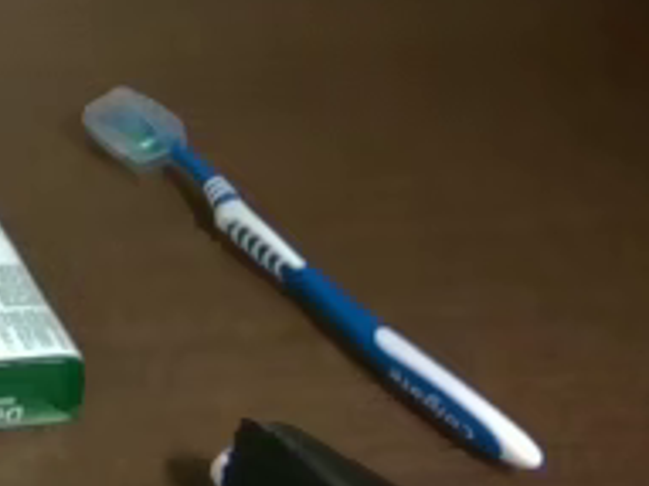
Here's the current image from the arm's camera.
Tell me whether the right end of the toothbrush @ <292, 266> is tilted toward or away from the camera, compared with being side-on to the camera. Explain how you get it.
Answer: Ends: right <527, 475>; left <101, 95>
Axis, left to right (right, down, forward): (0.59, 0.57, -0.57)
Result: Toward the camera.
